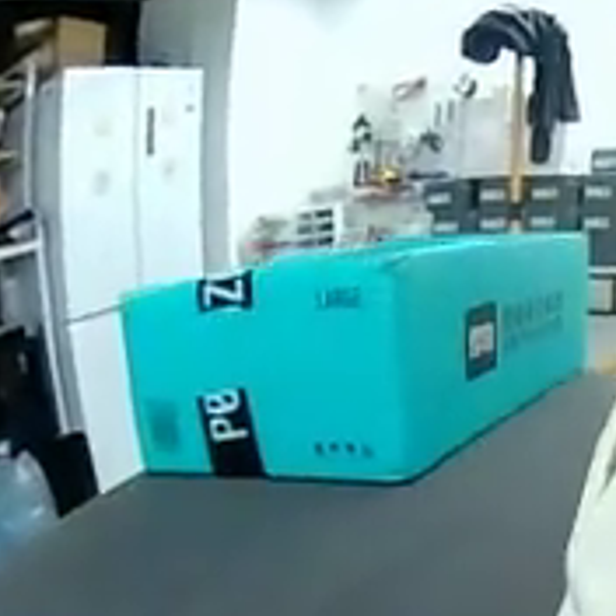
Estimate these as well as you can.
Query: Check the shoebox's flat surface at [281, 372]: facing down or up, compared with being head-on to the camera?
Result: down
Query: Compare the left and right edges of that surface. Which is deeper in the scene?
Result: left
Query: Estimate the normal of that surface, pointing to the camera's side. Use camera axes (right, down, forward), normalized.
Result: (-0.60, 0.15, -0.79)
